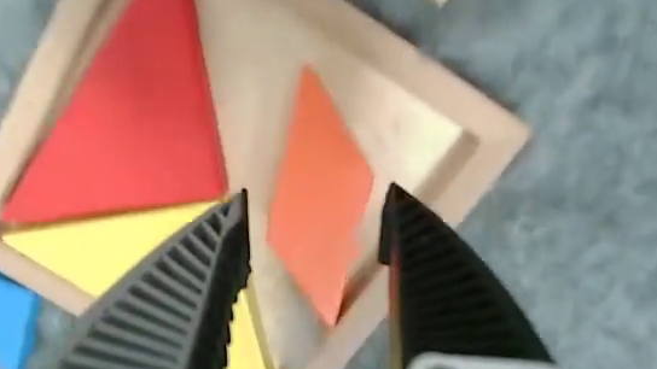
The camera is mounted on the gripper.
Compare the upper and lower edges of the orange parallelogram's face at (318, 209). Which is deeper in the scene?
The lower edge
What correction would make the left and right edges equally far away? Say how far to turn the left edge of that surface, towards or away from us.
Turn it 5° towards us
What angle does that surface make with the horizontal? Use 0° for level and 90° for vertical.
2°
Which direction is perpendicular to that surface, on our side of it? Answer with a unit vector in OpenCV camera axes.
(-0.06, 0.35, -0.93)
